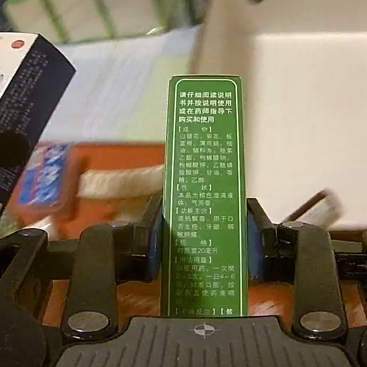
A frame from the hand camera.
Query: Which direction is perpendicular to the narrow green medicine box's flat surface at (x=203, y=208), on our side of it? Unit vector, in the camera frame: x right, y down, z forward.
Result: (-0.08, -0.32, -0.95)
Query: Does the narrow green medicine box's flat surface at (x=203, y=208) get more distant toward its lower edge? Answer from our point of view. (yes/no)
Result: no
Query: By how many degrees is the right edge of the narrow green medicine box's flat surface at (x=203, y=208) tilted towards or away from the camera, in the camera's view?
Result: 2° towards
